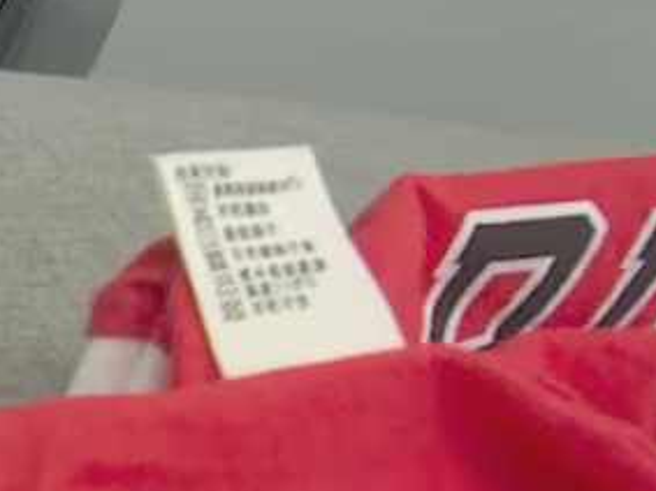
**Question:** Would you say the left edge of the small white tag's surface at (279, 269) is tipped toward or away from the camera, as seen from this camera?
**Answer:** Toward the camera

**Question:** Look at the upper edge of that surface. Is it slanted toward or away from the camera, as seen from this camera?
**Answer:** Away from the camera

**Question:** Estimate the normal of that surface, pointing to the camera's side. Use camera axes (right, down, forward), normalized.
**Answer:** (0.48, -0.50, -0.72)

